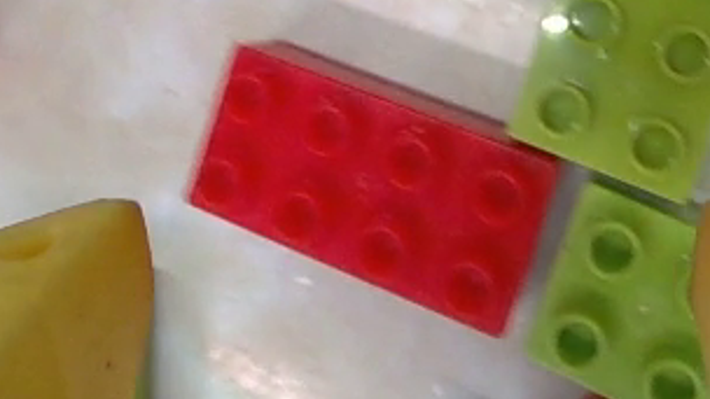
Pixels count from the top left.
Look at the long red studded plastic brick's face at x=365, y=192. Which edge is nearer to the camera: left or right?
the right edge

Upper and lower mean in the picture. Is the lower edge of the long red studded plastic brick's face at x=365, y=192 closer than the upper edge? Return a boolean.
false

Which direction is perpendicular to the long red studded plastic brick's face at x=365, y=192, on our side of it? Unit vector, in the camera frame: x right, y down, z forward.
(-0.30, 0.17, -0.94)

